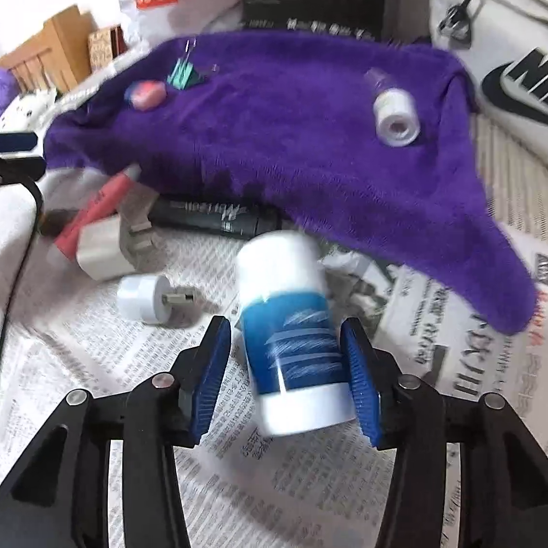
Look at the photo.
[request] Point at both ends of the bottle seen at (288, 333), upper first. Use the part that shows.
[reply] (271, 232) and (306, 432)
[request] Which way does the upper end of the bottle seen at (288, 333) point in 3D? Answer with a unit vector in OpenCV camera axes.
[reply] (-0.15, -0.90, 0.42)
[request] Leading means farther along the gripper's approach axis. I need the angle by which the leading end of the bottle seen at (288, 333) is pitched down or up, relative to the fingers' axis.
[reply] 45 degrees up
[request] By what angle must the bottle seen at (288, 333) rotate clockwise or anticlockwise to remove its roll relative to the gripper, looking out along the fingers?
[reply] turn it 13 degrees clockwise
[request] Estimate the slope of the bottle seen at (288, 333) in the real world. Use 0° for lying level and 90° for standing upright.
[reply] 5 degrees
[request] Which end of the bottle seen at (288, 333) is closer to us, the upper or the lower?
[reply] lower
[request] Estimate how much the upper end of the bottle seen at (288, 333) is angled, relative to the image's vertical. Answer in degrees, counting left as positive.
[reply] 10
